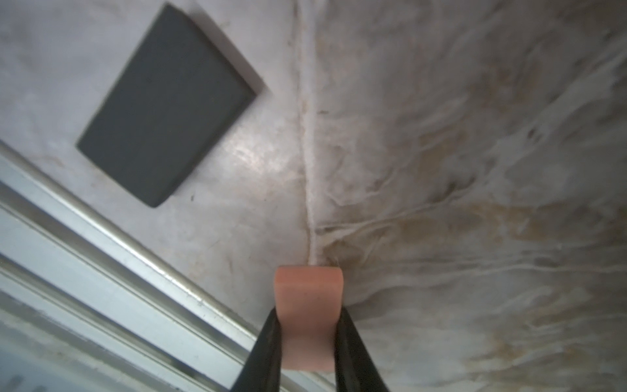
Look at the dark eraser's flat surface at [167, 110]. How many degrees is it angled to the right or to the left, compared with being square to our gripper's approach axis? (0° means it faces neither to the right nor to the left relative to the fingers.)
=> right by 1 degree
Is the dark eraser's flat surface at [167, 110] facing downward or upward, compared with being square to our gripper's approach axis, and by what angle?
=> up by 3 degrees
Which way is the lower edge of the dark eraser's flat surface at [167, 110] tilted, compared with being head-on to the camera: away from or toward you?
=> away
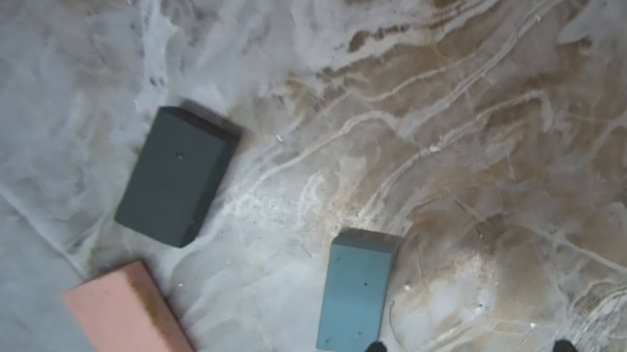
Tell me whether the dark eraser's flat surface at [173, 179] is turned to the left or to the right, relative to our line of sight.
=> left
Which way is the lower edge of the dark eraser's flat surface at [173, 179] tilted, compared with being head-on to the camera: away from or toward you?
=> away
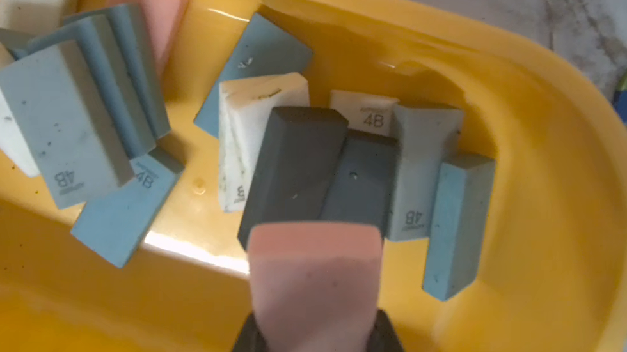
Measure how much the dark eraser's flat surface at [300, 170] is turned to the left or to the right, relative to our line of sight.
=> right by 18 degrees
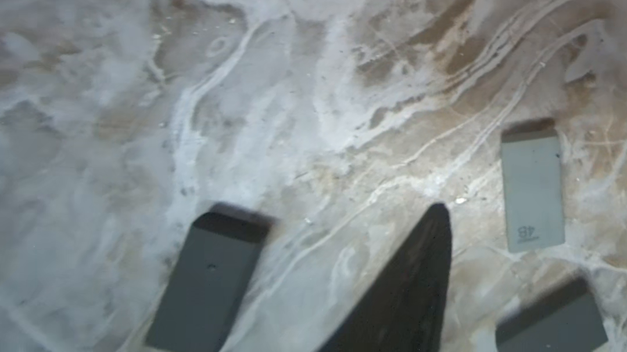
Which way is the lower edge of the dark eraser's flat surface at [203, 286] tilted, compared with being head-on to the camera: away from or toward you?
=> away
